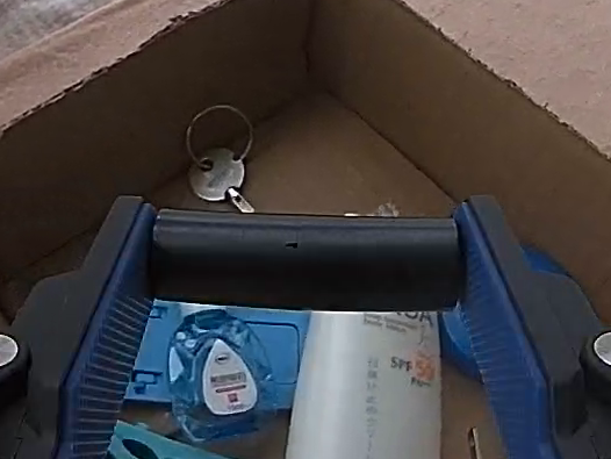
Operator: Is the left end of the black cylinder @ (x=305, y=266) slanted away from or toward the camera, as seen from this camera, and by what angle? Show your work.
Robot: Ends: left (x=144, y=262); right (x=466, y=262)
Axis, right to left (right, down, forward): (-1.00, 0.00, 0.05)
Result: Away by 3°.
